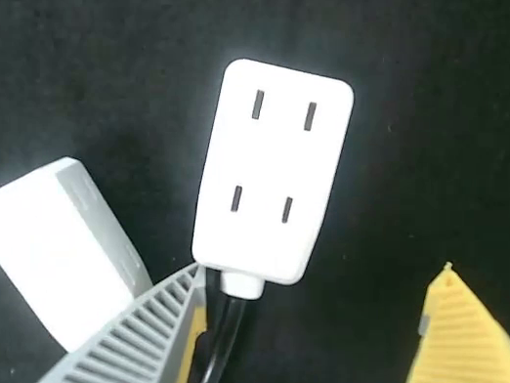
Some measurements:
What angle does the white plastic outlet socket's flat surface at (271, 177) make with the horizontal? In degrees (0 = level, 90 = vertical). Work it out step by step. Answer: Normal (right, down, forward): (0.01, 0.16, -0.99)
Up: (0.02, 0.18, -0.98)
Result: 1 deg
